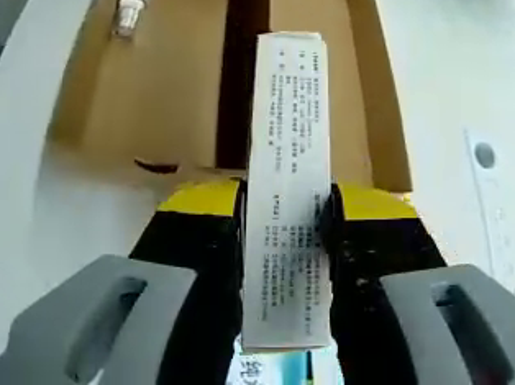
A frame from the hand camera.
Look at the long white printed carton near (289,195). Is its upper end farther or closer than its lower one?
farther
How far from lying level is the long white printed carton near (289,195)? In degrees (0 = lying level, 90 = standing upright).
4 degrees
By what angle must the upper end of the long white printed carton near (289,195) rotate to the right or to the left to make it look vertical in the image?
turn it left by 1 degree
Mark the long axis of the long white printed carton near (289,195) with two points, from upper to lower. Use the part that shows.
(291,33) and (286,353)
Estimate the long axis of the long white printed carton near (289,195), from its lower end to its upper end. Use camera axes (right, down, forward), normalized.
x=0.05, y=-0.99, z=0.14
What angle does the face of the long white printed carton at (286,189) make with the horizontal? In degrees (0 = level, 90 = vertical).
12 degrees
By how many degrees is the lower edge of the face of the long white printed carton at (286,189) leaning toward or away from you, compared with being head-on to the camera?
toward by 8 degrees
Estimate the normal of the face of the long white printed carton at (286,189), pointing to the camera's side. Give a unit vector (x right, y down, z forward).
x=0.06, y=-0.13, z=-0.99
